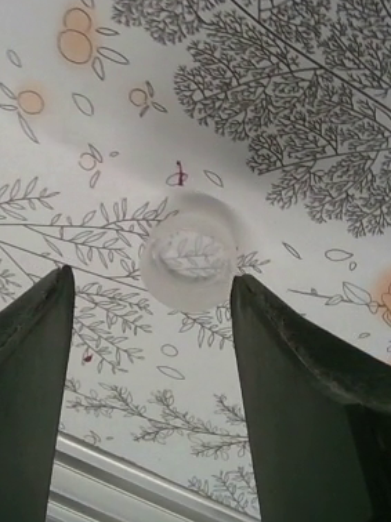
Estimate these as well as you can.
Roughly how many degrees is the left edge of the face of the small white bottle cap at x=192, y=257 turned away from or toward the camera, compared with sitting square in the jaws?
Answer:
away by 9 degrees
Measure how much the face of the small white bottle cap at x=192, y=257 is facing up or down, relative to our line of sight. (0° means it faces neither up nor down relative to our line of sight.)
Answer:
down by 31 degrees
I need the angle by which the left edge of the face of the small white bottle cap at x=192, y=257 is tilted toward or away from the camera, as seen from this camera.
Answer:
away by 8 degrees
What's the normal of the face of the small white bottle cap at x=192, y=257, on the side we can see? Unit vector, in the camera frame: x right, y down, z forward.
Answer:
(-0.11, 0.52, -0.85)
